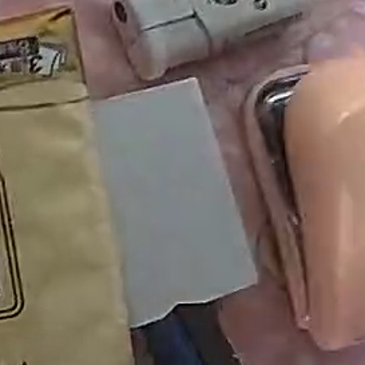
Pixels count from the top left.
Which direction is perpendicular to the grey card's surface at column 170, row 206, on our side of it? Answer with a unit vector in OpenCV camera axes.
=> [0.48, -0.18, -0.86]
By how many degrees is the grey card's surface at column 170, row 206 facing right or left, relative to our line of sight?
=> 28 degrees right.
